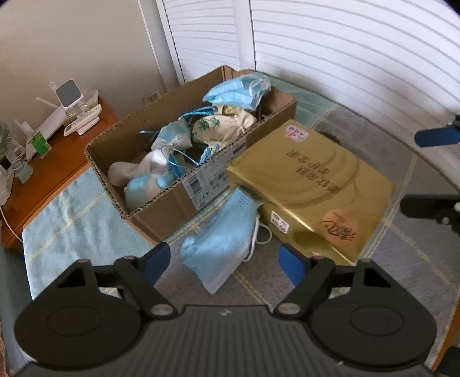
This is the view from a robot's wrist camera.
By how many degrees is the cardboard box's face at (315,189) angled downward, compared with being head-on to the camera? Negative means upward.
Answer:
-35
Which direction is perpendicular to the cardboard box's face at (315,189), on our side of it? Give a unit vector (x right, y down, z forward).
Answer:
[-0.12, -0.57, -0.81]
